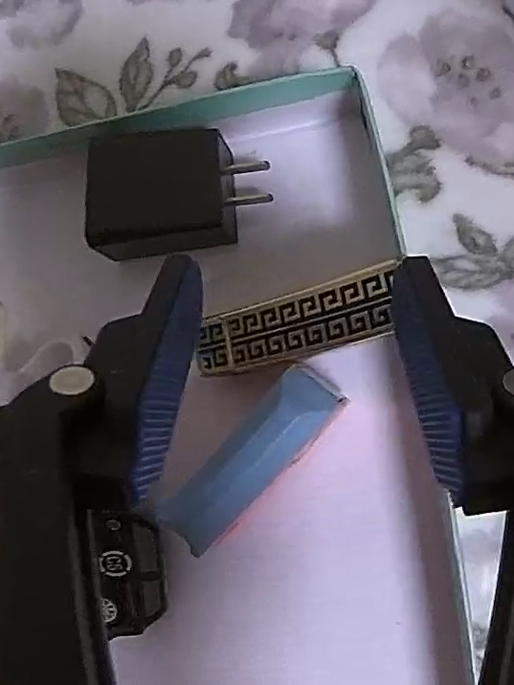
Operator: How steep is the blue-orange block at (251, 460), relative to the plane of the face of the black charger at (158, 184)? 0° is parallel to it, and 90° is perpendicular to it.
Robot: 2 degrees.
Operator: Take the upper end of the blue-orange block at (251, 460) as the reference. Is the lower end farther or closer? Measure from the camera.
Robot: Farther.
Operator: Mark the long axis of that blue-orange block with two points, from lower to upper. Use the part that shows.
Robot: (173, 538) and (326, 378)
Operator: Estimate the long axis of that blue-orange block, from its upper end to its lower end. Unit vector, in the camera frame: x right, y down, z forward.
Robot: (-0.65, 0.76, 0.09)
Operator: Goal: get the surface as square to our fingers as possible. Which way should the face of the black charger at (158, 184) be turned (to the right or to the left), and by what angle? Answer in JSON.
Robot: {"turn": "right", "degrees": 9}
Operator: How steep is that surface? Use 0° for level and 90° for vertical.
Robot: 4 degrees.
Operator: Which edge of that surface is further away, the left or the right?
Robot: Left.
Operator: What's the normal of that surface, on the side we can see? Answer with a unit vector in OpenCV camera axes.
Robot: (-0.17, -0.07, -0.98)
